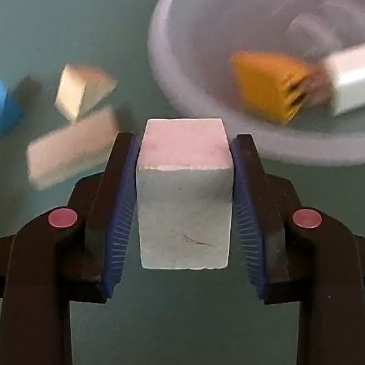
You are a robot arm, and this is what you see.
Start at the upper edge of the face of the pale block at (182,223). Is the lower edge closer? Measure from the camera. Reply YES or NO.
NO
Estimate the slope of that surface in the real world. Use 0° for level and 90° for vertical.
67 degrees
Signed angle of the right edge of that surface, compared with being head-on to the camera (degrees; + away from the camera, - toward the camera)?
-1
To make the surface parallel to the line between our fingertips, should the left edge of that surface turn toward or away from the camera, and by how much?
turn it 1 degree toward the camera
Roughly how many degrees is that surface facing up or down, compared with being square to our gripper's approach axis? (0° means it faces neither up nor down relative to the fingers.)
2 degrees down
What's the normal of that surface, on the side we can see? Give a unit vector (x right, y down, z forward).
[-0.01, 0.60, -0.80]
